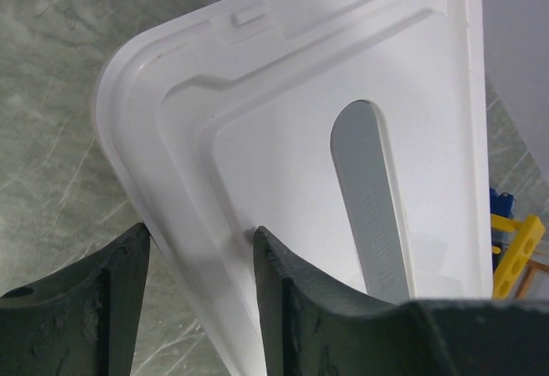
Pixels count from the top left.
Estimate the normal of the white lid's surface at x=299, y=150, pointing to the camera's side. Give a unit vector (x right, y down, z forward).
(0.57, 0.23, -0.79)

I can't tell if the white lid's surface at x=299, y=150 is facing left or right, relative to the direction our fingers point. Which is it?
right

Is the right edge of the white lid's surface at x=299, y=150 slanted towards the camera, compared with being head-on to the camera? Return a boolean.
false

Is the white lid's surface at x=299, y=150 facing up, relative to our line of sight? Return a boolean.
false

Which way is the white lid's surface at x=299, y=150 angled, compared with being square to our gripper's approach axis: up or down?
up

